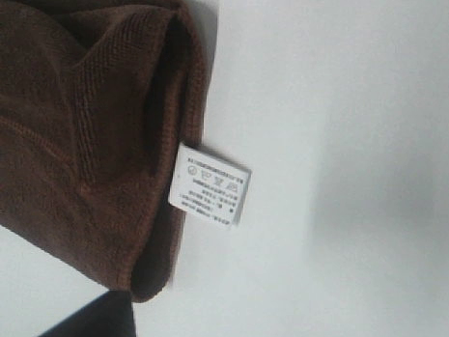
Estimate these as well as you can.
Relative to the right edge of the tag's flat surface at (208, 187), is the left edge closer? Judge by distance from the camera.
No
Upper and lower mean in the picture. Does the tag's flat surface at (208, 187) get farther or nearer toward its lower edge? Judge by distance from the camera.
Farther
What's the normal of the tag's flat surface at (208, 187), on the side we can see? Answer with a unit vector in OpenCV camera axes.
(-0.46, 0.15, -0.88)
